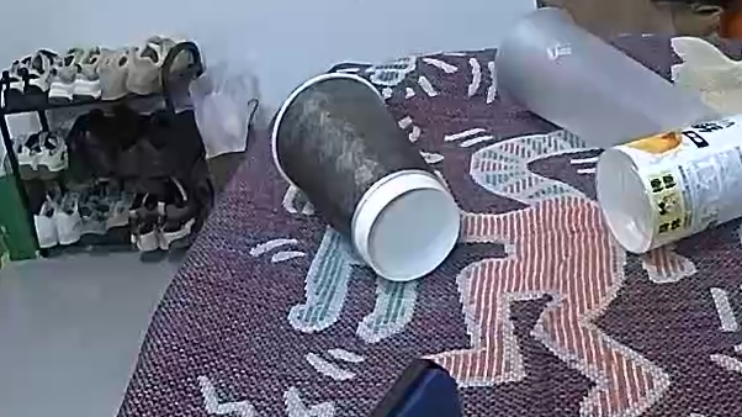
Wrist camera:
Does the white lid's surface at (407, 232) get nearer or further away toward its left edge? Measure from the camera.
Nearer
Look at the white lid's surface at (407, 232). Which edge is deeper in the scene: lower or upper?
Lower
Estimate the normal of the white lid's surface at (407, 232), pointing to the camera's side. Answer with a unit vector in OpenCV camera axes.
x=0.33, y=0.41, z=-0.85
